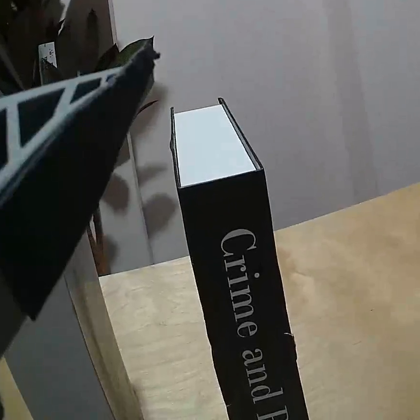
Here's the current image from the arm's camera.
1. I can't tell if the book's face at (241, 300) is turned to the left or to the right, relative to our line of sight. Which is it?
Right
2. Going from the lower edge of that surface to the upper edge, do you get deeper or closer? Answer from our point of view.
Closer
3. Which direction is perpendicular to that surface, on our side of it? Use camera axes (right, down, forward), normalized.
x=0.07, y=0.40, z=-0.91
